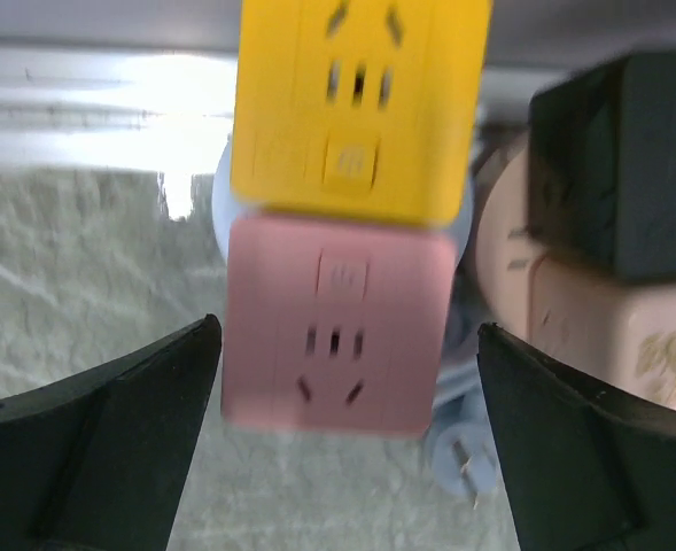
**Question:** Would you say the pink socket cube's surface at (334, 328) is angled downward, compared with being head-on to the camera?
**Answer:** Yes

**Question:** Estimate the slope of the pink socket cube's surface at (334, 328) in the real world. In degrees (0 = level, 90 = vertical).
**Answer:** 1 degree

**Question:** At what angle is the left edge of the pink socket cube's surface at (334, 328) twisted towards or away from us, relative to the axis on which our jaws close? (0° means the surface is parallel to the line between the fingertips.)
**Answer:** Towards by 4 degrees

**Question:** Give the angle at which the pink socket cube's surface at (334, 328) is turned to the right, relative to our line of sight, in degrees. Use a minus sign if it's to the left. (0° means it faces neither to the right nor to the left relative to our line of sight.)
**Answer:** 0

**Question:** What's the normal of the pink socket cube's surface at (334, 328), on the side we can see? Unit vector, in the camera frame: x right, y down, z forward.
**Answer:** x=0.00, y=0.23, z=-0.97

